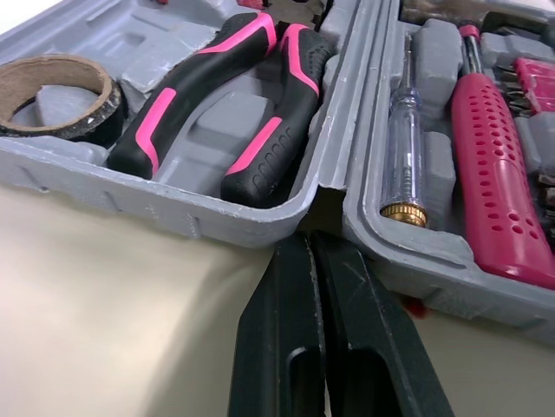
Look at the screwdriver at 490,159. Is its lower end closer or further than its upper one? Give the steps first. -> Ends: lower 517,290; upper 462,26
Axis, upper to lower (right, down, forward): (-0.26, 0.74, -0.62)
Result: closer
